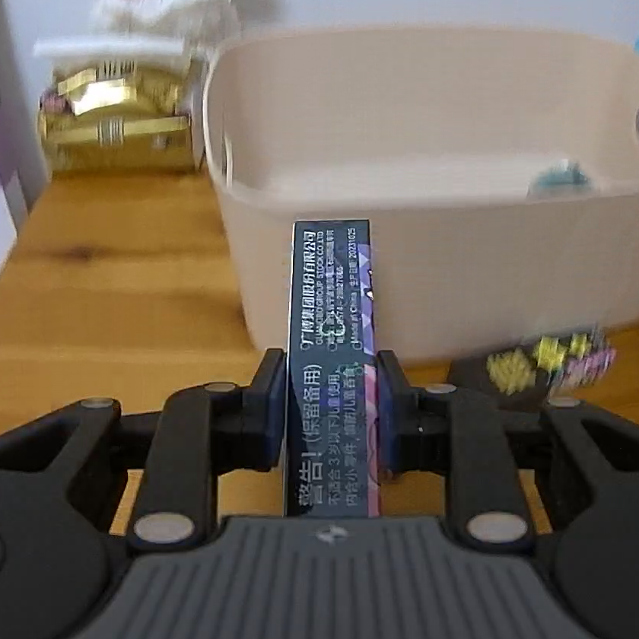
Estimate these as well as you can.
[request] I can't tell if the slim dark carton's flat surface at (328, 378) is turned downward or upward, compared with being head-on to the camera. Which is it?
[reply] up
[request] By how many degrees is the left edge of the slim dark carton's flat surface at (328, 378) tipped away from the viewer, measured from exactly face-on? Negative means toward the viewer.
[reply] 3
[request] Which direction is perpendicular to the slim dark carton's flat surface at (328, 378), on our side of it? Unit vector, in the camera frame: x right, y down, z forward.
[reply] [-0.05, -0.58, -0.81]
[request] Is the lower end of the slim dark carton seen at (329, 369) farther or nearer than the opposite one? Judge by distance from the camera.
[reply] nearer
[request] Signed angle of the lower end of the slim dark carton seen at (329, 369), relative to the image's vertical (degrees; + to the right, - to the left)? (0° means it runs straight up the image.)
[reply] 1
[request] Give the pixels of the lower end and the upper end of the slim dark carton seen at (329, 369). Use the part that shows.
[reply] (331, 517) and (328, 220)
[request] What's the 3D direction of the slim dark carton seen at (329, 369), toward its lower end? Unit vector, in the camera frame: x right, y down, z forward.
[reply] [-0.01, 0.81, -0.59]
